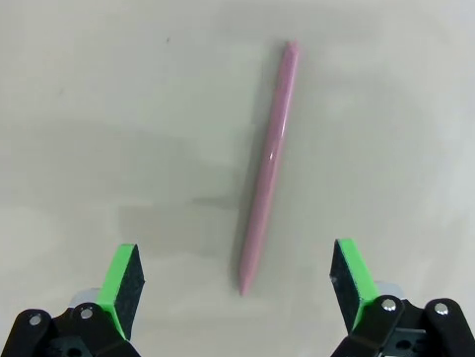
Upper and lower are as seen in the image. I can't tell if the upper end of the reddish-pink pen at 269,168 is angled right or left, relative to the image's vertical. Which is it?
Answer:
right
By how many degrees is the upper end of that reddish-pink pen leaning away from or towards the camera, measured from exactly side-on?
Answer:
towards the camera by 18°
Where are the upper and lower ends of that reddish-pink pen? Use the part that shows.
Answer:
292,41 and 243,294
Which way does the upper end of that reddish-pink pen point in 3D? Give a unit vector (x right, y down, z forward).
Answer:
(0.16, -0.93, -0.32)
